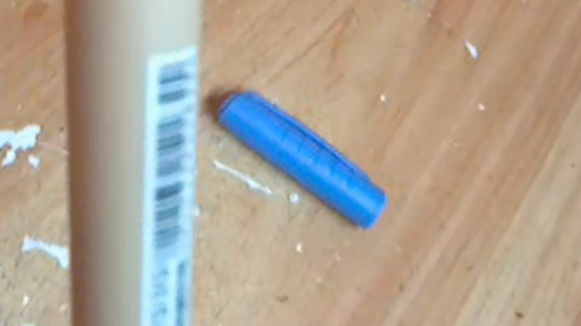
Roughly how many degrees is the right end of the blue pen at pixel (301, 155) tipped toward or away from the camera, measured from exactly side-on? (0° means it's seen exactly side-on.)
Away by 9°
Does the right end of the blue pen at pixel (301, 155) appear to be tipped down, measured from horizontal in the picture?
Yes
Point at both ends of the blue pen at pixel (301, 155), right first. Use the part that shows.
(381, 215) and (225, 98)
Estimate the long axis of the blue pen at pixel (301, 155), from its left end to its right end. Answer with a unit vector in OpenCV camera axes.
[0.81, 0.56, 0.15]
